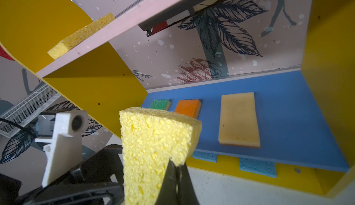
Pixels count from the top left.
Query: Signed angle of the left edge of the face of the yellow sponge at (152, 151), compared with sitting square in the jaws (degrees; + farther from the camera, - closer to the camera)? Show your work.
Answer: Normal (right, down, forward): [-0.52, 0.07, -0.85]
Line between the fingertips: [1.00, 0.00, 0.01]
Result: 32
